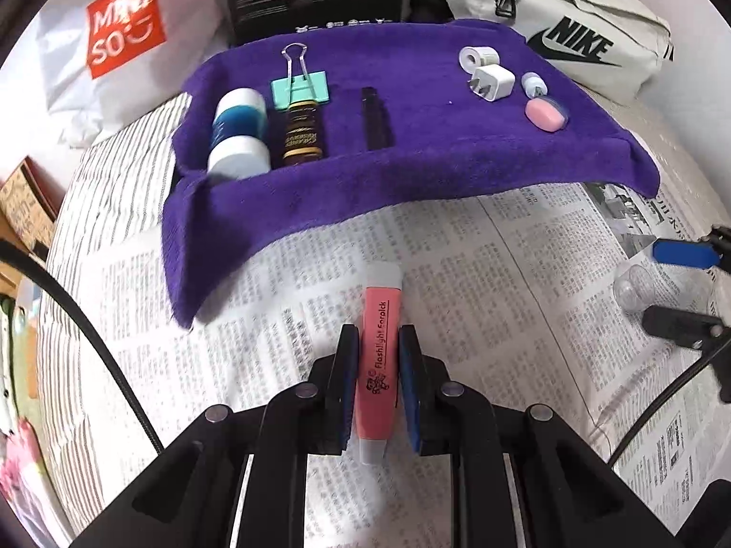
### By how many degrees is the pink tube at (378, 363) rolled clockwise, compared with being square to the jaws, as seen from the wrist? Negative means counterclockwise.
5

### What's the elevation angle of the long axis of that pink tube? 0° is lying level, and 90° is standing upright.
3 degrees.

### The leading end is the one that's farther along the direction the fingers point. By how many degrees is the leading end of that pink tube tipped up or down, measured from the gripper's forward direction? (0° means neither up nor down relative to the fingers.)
Up by 50 degrees.

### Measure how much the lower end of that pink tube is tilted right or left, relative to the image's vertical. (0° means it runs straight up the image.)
Left by 4 degrees.

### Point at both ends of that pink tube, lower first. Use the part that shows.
(371, 464) and (384, 261)

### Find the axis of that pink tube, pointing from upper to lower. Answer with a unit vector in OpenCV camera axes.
(-0.08, 0.93, -0.37)

